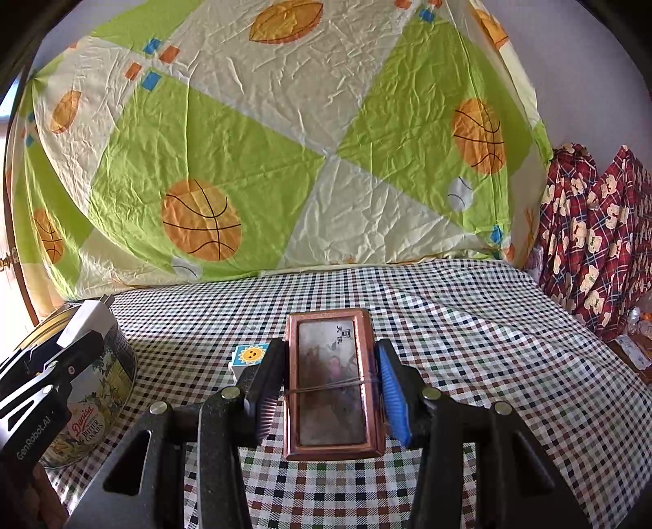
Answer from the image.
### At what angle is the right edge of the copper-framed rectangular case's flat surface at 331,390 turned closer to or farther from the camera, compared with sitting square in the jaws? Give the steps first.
Normal (right, down, forward): x=-0.14, y=-0.63, z=-0.76
Line between the fingertips: x=1.00, y=0.00, z=-0.01
Result: closer to the camera by 8 degrees

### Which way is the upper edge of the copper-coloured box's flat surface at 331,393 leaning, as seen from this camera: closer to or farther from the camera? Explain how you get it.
Normal (right, down, forward): x=-0.14, y=-0.63, z=-0.76
Result: farther from the camera

